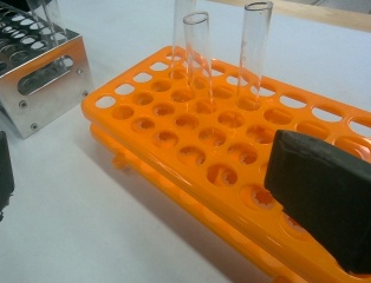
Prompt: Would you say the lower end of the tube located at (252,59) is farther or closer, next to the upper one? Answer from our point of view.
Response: Farther.

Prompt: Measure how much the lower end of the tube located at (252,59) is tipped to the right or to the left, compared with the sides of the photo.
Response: 7 degrees left.

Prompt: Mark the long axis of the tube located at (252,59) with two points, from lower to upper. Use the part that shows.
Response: (246,110) and (259,2)

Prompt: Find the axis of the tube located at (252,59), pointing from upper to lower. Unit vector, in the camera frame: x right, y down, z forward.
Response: x=0.08, y=0.65, z=0.76

